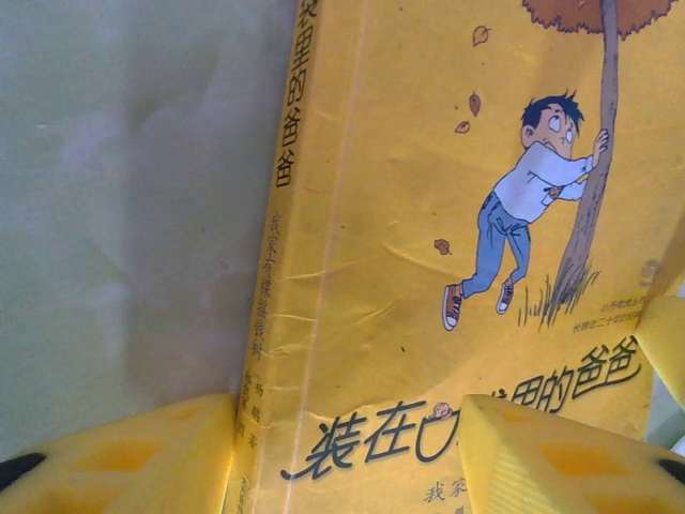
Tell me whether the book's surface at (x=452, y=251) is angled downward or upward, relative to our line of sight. Down
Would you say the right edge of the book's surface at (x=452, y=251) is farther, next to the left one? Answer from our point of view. Yes
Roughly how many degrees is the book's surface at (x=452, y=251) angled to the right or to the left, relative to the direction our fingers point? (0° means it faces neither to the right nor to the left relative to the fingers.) 28 degrees right
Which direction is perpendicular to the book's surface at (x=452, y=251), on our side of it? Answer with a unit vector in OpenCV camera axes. [0.44, 0.22, -0.87]
